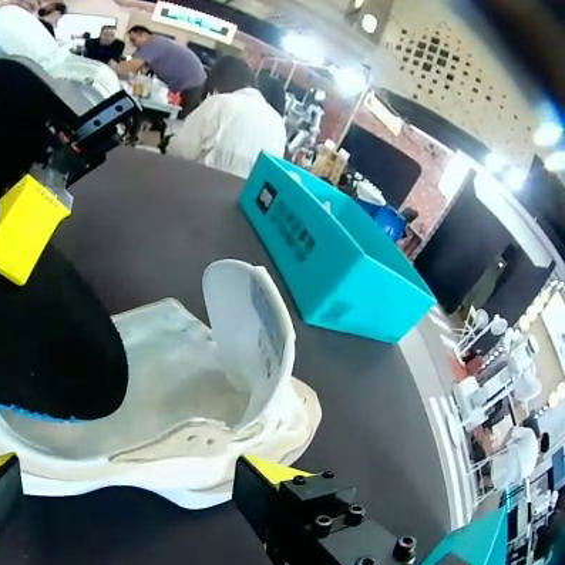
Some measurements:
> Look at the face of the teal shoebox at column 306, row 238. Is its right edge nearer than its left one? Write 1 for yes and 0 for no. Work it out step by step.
Normal (right, down, forward): [-0.75, -0.20, -0.63]
Result: 1
